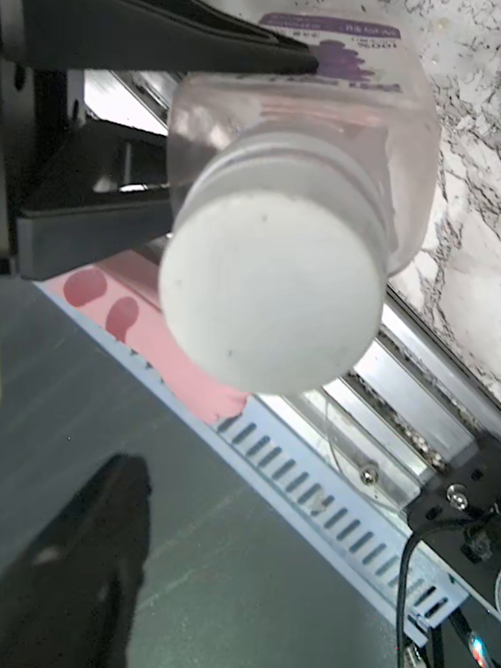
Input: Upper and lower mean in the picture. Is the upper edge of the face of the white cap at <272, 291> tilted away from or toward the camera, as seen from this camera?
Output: Toward.
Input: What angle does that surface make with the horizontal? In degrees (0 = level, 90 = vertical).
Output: 12°.
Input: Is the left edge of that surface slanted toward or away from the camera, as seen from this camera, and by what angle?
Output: Away by 11°.
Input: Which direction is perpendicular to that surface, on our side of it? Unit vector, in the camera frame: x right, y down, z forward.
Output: (-0.17, 0.64, -0.75)
